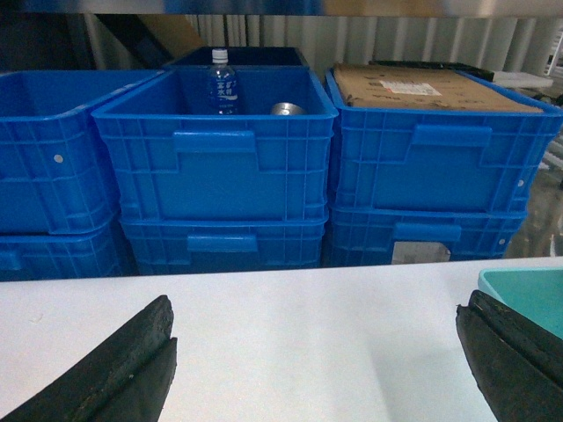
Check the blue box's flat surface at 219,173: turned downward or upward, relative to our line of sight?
Down
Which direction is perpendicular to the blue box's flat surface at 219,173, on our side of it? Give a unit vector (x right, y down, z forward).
[0.01, 0.54, -0.84]
